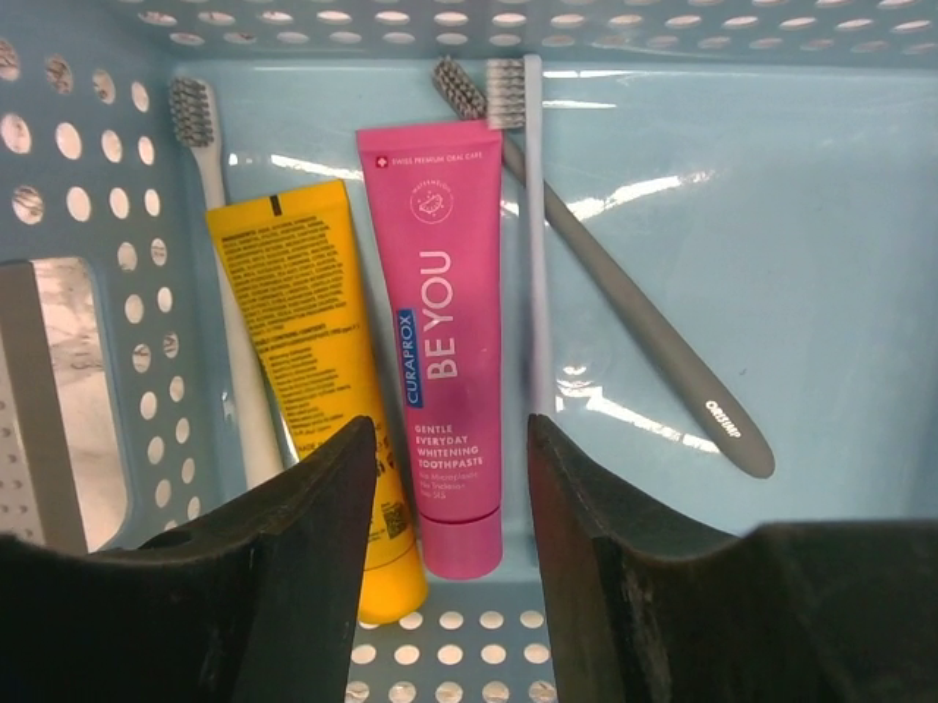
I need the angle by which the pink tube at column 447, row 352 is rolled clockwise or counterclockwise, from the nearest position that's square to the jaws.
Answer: Counterclockwise by 4 degrees.
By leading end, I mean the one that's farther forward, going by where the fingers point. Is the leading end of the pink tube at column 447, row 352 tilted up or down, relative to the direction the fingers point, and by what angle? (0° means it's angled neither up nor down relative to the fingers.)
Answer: Up by 48 degrees.
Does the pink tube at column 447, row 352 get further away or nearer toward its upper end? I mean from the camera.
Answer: Nearer.
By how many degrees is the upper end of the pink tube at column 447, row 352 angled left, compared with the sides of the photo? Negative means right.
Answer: 4
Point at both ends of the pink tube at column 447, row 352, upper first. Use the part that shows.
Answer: column 430, row 123 and column 464, row 578
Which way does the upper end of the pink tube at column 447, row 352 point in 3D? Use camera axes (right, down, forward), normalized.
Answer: [-0.07, -0.99, -0.12]
